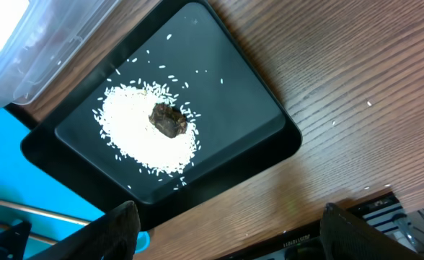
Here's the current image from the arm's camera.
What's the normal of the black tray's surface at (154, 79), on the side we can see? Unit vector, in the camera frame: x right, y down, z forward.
x=-0.11, y=0.52, z=-0.85
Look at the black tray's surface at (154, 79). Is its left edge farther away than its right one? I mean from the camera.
yes
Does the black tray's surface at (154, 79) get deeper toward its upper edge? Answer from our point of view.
no
